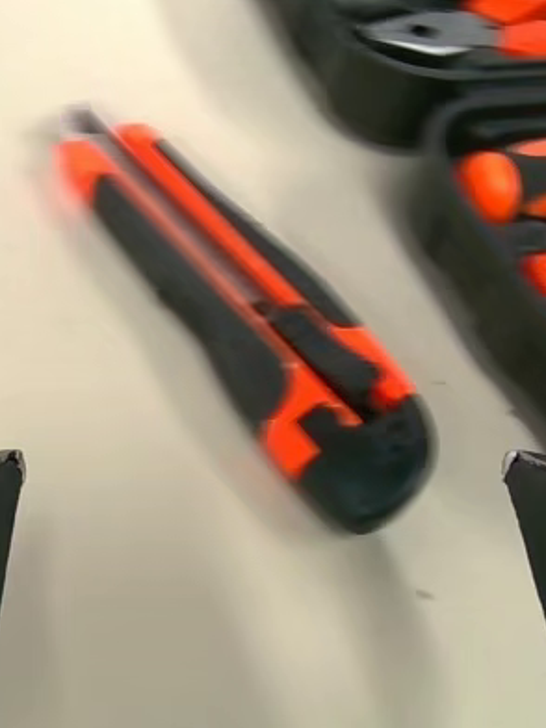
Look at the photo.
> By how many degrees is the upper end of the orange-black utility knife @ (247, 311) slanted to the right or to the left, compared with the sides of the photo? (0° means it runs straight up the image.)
To the left by 39 degrees.
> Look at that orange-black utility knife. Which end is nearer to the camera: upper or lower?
The lower end.
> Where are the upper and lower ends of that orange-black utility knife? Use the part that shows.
(78, 105) and (406, 505)
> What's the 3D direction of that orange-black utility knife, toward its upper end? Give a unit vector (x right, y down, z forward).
[-0.56, -0.70, 0.45]
